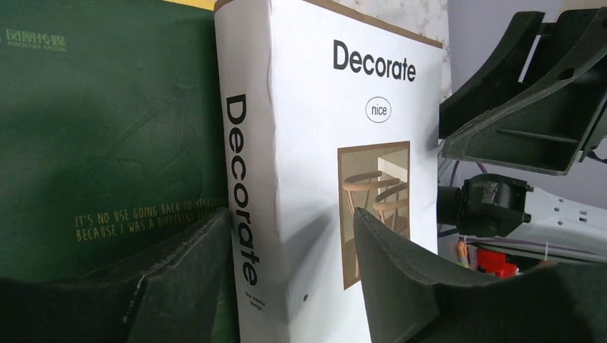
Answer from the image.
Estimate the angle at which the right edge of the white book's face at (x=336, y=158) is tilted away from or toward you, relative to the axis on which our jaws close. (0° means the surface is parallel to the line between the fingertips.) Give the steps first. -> Normal (right, down, forward): [0.71, 0.05, -0.70]
Line between the fingertips: [1.00, 0.00, 0.00]
Result: Away from me by 45 degrees.
